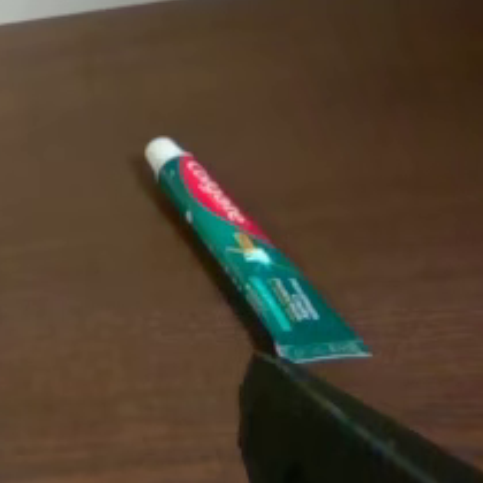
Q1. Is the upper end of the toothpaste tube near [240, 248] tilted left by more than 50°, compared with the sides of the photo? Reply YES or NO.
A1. NO

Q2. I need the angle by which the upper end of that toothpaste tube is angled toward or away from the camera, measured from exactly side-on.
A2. 38° away from the camera

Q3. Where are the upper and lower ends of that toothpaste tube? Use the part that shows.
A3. [154, 141] and [338, 369]

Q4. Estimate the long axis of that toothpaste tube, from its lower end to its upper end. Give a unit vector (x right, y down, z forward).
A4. [-0.46, -0.64, 0.61]

